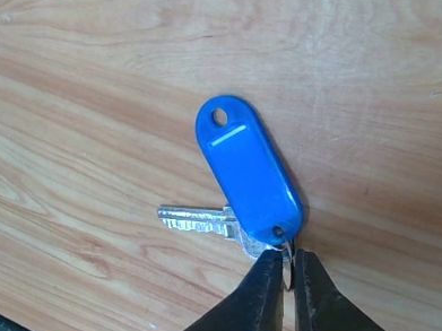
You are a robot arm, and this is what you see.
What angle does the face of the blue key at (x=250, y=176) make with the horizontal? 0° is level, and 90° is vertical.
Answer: 10°.
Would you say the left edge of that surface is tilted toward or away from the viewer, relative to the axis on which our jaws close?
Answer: Away.
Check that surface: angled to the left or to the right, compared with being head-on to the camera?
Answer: Left.
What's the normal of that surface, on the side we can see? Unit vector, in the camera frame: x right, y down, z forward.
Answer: (-0.42, 0.16, -0.89)
